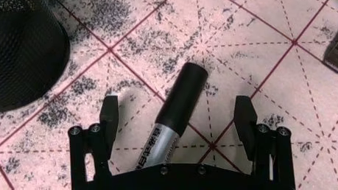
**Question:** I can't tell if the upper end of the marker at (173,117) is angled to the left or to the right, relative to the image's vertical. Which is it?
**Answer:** Right.

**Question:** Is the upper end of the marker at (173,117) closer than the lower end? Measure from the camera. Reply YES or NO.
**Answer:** NO

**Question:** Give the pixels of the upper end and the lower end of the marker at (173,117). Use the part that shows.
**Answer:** (199,66) and (145,174)

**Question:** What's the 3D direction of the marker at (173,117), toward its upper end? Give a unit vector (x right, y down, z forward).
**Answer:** [0.46, -0.85, 0.25]

